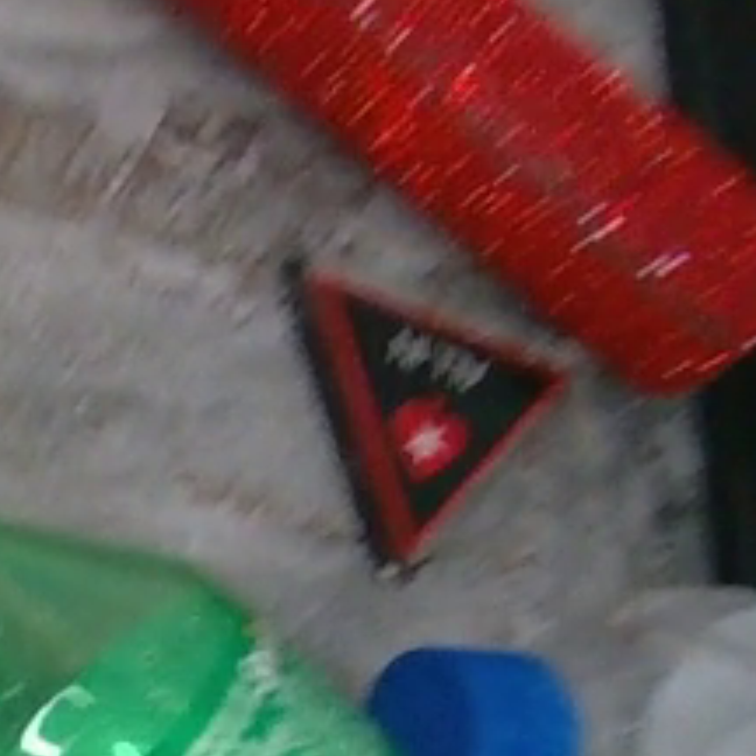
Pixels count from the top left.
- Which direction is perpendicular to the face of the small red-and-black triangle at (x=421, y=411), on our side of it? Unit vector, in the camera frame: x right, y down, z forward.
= x=0.59, y=-0.33, z=-0.74
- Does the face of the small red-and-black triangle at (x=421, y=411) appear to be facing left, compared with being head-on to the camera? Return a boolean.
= false
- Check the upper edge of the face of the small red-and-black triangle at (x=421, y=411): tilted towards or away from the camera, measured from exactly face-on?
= away
